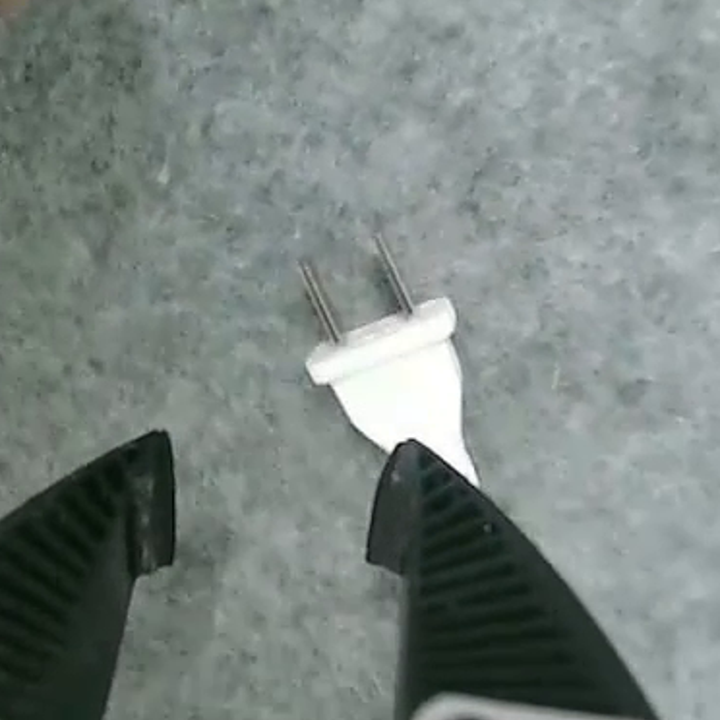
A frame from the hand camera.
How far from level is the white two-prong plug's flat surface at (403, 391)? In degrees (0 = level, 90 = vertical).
2°
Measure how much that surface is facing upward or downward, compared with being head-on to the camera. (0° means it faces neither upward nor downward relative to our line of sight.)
17° down
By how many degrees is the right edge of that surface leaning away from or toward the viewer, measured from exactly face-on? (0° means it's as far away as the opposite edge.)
1° toward
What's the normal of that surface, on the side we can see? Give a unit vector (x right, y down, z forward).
x=-0.06, y=0.26, z=-0.96
